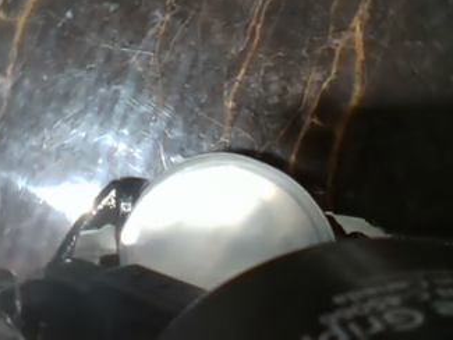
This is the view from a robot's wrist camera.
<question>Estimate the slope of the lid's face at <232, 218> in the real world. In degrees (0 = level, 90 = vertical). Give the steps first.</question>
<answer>Normal (right, down, forward): x=-0.02, y=-0.04, z=-1.00
Up: x=0.06, y=0.01, z=-1.00
Result: 5°.</answer>
